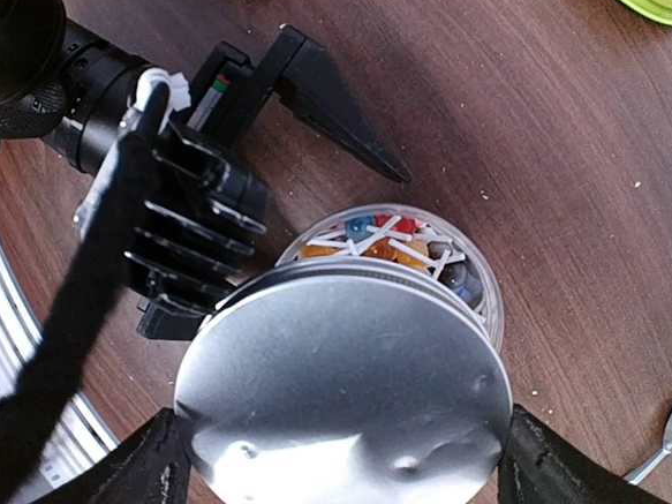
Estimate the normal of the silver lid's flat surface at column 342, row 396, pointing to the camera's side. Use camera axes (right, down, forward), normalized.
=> x=-0.03, y=0.11, z=-0.99
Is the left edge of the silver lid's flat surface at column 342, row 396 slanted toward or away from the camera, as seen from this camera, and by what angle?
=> 1 degree away from the camera
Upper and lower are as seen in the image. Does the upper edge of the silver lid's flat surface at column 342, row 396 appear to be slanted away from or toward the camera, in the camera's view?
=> toward the camera
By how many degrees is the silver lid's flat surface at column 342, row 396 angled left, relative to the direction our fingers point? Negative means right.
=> 1
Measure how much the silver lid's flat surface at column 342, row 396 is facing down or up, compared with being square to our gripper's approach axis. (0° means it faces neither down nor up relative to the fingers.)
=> 22 degrees up
